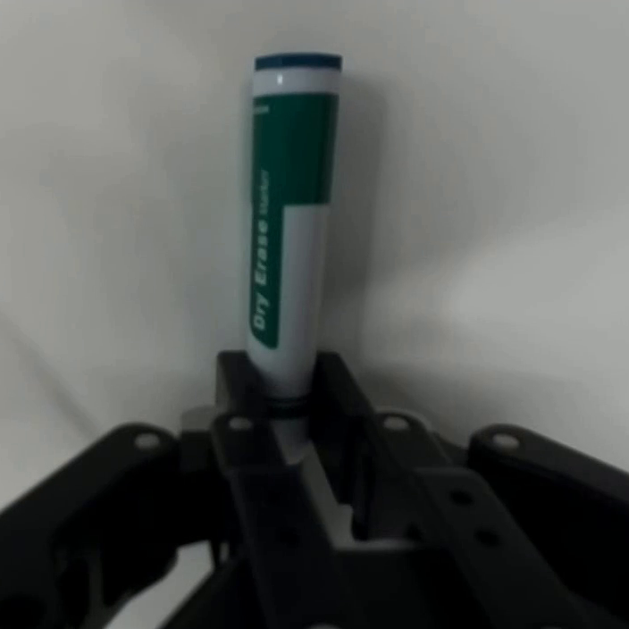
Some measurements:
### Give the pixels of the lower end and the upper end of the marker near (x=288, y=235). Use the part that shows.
(x=280, y=405) and (x=297, y=53)

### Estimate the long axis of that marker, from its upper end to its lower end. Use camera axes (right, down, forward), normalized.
[-0.06, 0.96, 0.29]

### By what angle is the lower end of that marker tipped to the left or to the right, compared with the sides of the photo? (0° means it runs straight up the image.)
3 degrees left

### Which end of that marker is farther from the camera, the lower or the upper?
Lower

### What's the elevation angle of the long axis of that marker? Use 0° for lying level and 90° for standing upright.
3 degrees

